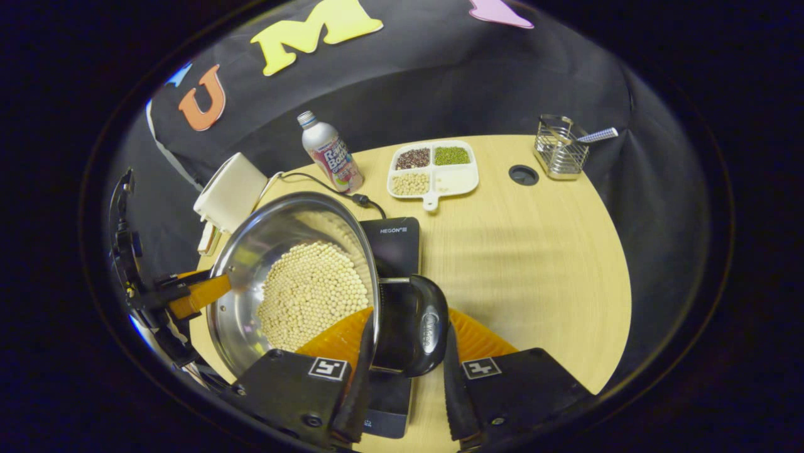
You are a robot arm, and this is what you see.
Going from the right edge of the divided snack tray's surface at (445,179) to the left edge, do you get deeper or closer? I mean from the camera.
deeper
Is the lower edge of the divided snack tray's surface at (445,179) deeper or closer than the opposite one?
closer
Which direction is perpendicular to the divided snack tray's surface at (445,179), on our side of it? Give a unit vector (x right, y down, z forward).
[-0.33, -0.50, -0.80]
